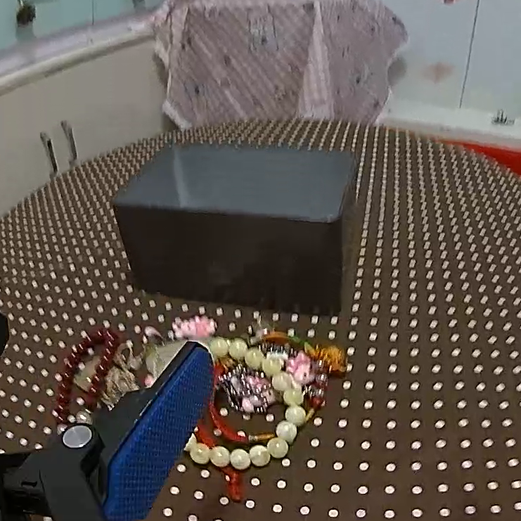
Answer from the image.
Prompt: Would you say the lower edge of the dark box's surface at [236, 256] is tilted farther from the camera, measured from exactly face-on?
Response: Yes.

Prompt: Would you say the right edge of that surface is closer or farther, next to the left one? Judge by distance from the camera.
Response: Closer.

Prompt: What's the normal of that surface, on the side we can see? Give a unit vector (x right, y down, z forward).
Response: x=-0.26, y=0.59, z=-0.76

